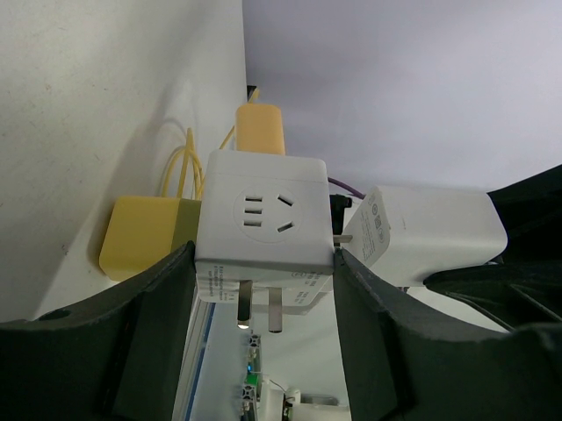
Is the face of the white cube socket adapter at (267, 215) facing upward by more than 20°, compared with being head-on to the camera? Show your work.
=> Normal (right, down, forward): x=0.14, y=-0.53, z=-0.84
Result: yes
